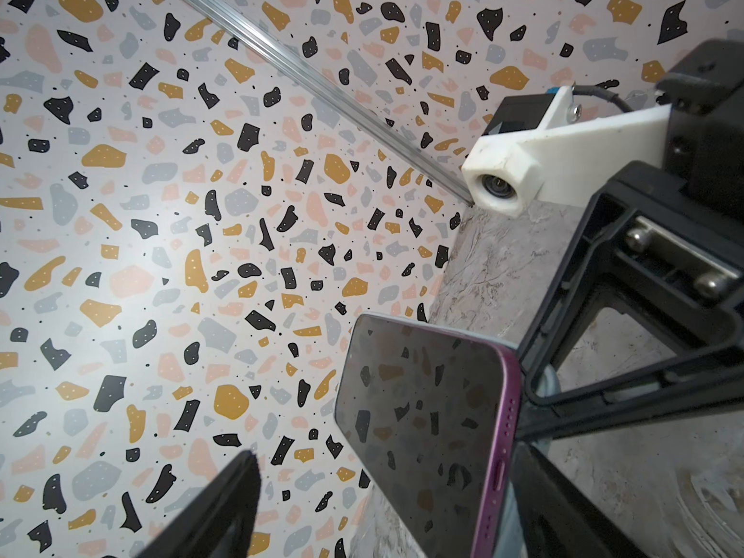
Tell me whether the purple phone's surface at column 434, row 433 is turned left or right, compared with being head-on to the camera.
left

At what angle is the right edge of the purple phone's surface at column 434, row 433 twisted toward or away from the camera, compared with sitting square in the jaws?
60° toward the camera

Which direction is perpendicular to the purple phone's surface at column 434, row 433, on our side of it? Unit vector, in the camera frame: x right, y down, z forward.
[-0.88, -0.26, -0.40]

